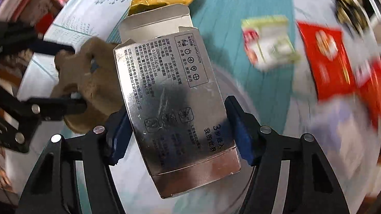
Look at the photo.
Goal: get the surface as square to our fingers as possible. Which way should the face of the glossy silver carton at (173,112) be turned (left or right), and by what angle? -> Turn it left by 6 degrees
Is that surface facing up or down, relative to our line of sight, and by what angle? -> Down by 8 degrees
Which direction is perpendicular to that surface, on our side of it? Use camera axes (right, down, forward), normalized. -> (0.15, 0.11, -0.98)
